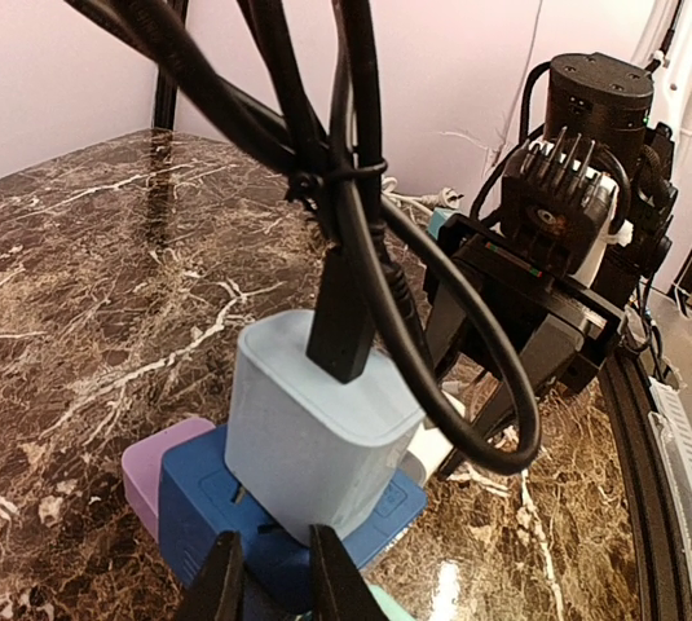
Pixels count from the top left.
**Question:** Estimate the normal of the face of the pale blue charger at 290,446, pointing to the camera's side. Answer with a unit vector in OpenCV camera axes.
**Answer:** x=-0.57, y=0.23, z=-0.79

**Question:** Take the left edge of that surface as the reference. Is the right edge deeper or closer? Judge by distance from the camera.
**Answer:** Closer.

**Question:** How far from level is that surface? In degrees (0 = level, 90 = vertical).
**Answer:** 84°.

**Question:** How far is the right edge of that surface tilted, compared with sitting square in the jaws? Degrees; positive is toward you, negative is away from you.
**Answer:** 44

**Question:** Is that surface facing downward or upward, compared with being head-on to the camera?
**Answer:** Down.

